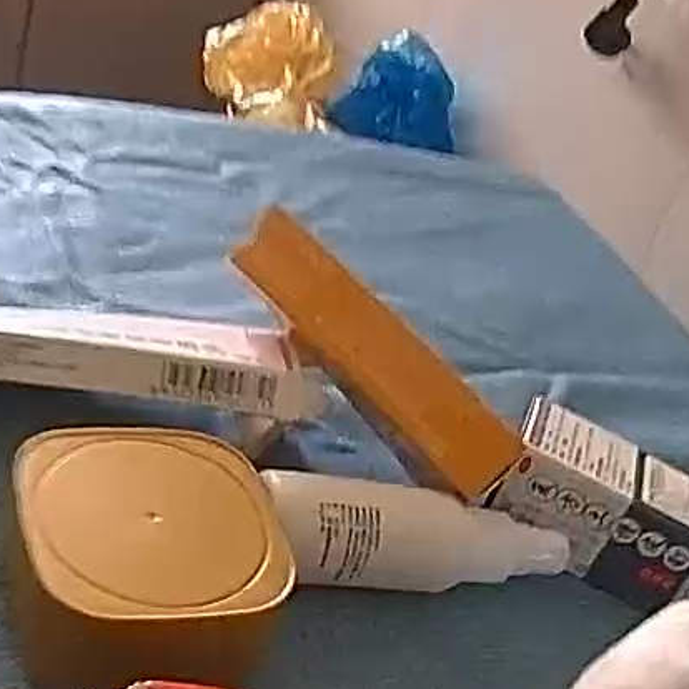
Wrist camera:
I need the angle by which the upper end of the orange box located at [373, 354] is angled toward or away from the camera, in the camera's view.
away by 6°
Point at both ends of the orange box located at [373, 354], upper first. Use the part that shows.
[249, 224] and [493, 489]
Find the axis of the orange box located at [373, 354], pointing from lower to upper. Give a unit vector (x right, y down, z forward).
(-0.67, -0.73, 0.12)
